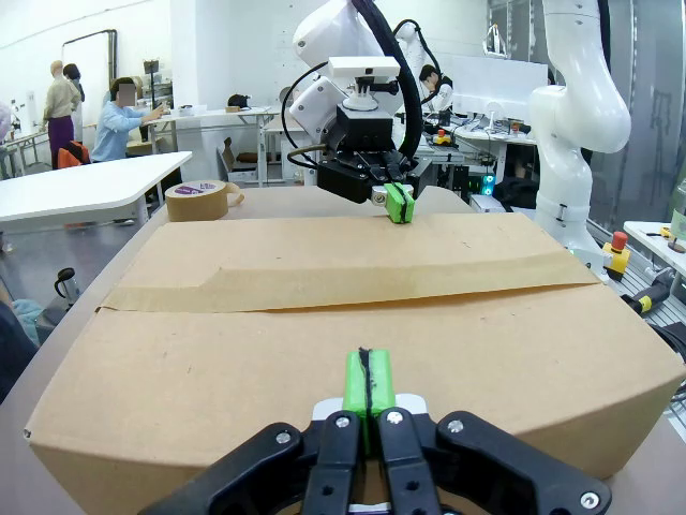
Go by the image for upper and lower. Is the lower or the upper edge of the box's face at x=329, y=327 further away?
upper

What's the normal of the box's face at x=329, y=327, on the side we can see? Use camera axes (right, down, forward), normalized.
x=0.01, y=-0.88, z=-0.47

